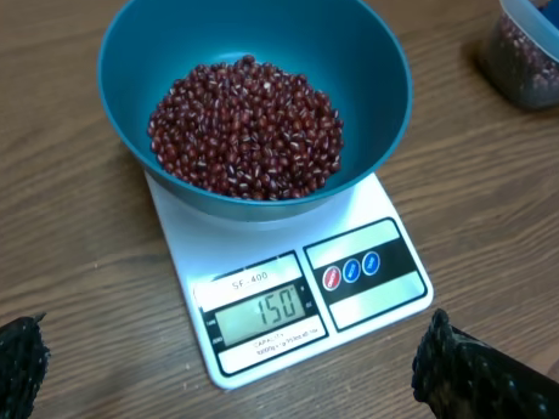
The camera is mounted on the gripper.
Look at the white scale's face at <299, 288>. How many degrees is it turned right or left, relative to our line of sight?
15 deg right
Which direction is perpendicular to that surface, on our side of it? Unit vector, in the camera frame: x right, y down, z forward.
(0.21, -0.32, -0.93)
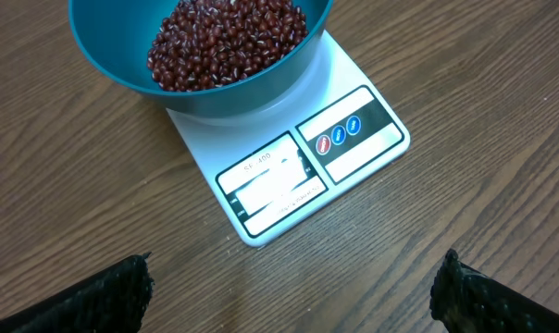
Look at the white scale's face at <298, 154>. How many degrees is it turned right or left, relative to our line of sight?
1 deg left
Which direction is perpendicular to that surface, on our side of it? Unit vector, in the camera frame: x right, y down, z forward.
(-0.07, -0.24, -0.97)
